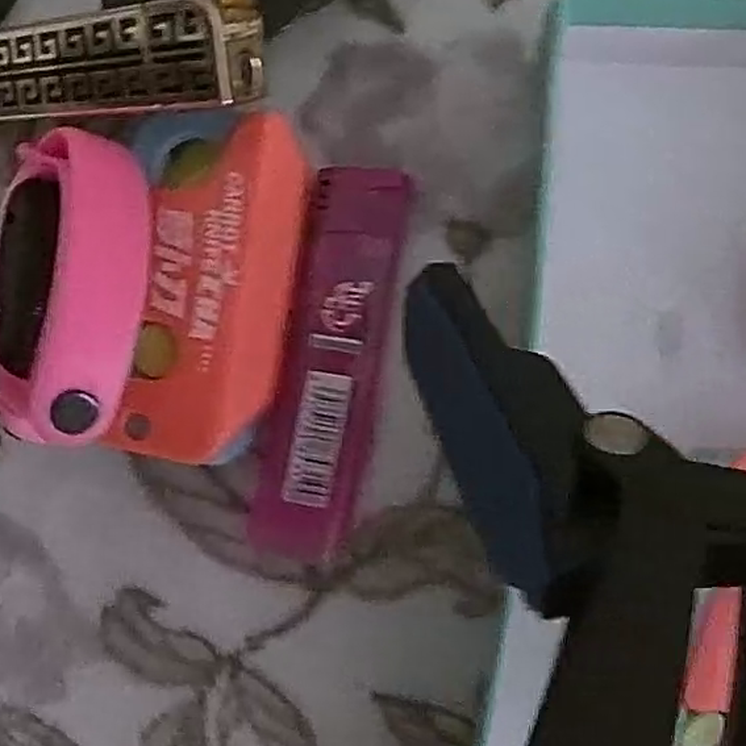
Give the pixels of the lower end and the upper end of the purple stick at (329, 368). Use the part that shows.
(288, 568) and (362, 165)
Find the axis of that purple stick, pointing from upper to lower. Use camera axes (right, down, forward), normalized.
(-0.15, 0.99, -0.01)
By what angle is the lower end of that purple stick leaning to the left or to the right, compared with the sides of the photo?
Left by 10°
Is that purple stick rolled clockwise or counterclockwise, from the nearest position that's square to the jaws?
CW
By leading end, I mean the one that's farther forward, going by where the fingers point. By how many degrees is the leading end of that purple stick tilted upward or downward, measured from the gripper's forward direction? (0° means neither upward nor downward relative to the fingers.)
Up by 55°
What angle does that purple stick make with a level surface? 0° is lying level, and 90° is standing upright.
1°
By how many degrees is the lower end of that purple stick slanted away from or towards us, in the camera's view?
0°
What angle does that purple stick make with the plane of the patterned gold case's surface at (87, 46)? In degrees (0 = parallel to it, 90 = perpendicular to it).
30°
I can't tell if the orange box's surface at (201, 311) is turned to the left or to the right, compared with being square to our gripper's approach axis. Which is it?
Left
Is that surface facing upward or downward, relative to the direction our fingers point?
Up
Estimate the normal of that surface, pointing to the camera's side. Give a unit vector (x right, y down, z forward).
(-0.06, -0.02, -1.00)
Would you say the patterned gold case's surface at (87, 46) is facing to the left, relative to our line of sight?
Yes
